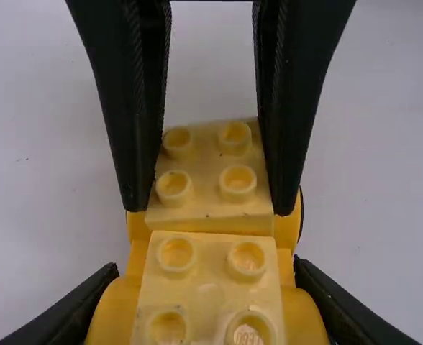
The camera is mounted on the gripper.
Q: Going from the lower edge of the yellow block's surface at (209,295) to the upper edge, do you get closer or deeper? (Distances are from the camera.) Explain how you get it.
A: Normal (right, down, forward): x=0.01, y=-0.62, z=-0.78
Result: deeper
